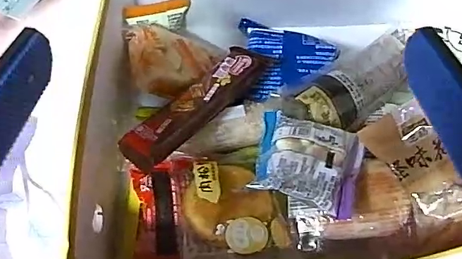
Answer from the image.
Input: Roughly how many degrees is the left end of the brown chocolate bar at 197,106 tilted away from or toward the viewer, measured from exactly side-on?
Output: 18° toward
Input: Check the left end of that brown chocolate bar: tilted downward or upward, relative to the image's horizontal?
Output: down
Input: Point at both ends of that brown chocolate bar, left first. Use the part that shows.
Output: 128,160 and 263,48
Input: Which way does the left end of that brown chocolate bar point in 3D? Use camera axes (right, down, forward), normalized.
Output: [-0.68, 0.66, -0.32]
